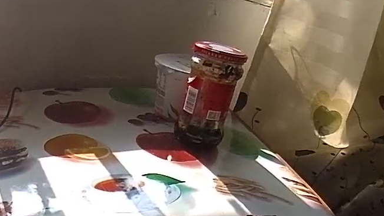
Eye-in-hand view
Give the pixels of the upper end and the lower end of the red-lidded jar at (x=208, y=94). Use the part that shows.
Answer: (x=221, y=43) and (x=196, y=145)
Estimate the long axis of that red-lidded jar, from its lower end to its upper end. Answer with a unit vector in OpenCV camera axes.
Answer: (0.20, -0.93, -0.32)
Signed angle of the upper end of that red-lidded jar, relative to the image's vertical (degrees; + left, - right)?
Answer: -14
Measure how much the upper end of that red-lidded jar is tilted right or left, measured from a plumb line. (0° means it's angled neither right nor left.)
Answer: 2 deg left
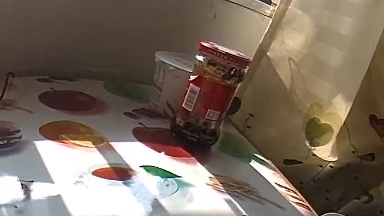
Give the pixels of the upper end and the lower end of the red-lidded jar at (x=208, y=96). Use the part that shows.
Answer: (x=228, y=48) and (x=189, y=144)
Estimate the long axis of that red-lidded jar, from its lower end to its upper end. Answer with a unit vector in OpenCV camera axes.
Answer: (0.33, -0.89, -0.30)
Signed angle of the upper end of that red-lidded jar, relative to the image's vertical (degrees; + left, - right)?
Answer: -22
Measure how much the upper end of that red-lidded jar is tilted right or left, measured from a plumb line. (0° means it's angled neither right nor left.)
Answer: 0 deg
